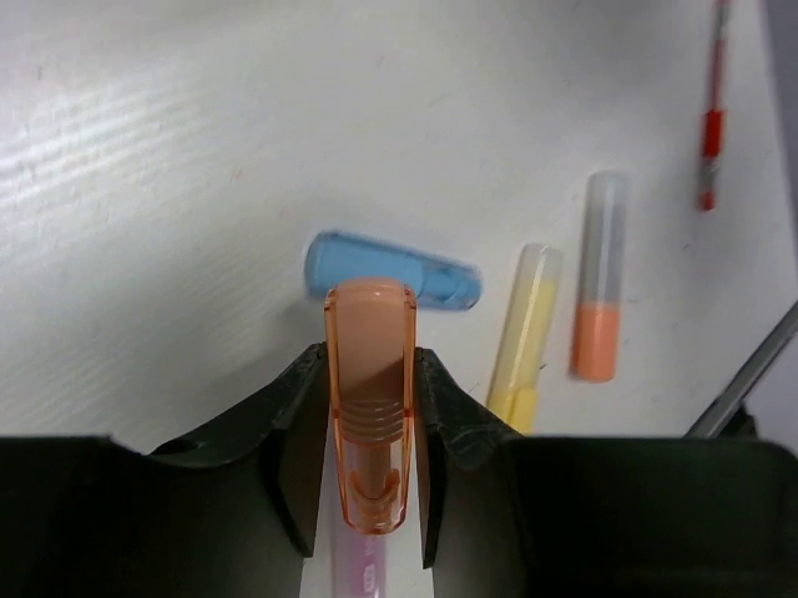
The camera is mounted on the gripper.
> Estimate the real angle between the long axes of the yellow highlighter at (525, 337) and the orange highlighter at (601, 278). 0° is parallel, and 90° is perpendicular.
10°.
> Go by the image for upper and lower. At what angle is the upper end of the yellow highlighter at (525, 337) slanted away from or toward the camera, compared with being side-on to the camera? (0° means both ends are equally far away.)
Away from the camera by 3°.
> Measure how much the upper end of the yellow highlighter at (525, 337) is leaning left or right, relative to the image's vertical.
Right by 12°.
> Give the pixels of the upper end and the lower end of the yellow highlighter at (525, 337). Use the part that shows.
(545, 245) and (505, 429)
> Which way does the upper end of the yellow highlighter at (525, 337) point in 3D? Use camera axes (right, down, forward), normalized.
(0.22, -0.97, 0.07)
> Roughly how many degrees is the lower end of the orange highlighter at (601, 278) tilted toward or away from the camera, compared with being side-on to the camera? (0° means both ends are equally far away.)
Toward the camera by 4°.
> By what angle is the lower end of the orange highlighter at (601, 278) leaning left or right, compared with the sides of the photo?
Left by 4°.
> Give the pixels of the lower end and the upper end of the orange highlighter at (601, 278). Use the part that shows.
(594, 382) and (609, 172)
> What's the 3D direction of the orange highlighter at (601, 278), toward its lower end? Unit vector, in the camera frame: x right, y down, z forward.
(-0.07, 1.00, -0.01)
